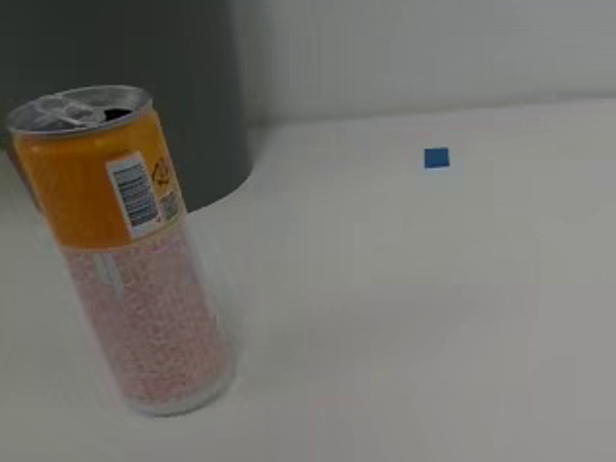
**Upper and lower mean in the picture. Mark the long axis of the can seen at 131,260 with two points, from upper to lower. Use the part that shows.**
67,91 and 189,410

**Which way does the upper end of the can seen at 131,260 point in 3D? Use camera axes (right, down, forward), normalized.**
x=-0.17, y=-0.88, z=-0.44

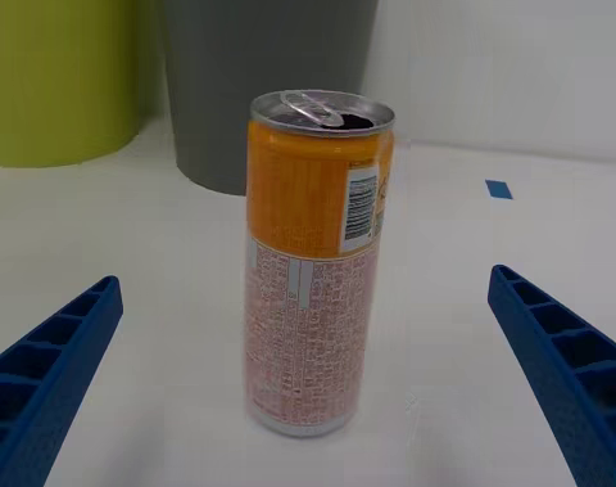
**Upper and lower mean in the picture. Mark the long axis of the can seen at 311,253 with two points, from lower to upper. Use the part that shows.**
300,436 and 320,91

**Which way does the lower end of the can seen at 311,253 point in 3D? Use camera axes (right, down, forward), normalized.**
x=-0.05, y=0.86, z=0.52

